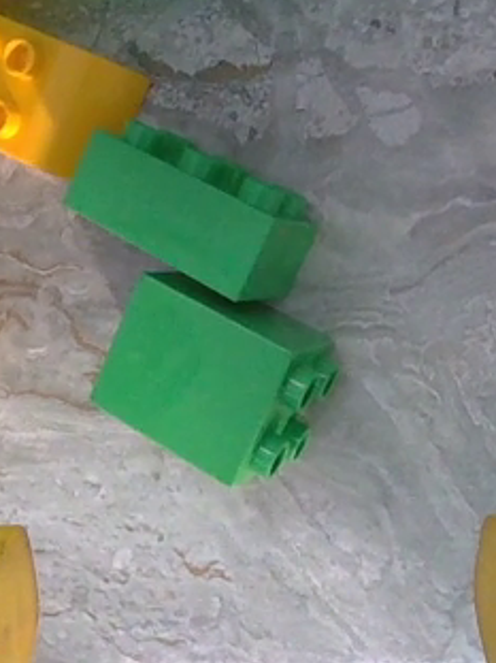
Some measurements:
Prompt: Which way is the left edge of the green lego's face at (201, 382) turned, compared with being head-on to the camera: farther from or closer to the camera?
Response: Farther.

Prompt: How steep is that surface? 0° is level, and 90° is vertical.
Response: 1 degree.

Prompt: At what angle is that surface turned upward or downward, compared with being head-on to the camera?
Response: 8 degrees down.

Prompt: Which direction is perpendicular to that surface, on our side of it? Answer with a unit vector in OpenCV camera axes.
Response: x=-0.35, y=0.07, z=-0.93

